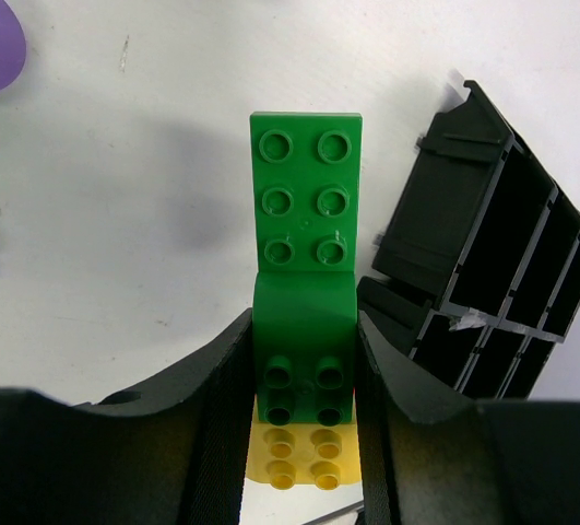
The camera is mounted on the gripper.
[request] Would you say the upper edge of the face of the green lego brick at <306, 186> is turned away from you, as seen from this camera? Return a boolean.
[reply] False
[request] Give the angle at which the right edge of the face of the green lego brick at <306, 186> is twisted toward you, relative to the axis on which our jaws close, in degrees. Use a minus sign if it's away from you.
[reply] -3
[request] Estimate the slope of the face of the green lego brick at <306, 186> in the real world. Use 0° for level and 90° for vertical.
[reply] 37°.
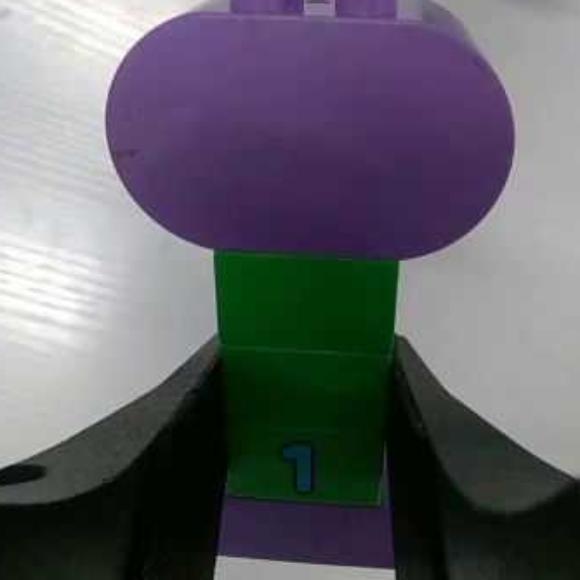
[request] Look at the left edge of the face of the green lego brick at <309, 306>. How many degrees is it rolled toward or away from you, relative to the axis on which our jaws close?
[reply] Away by 2°.
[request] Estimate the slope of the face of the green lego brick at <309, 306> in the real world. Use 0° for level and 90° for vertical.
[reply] 24°.
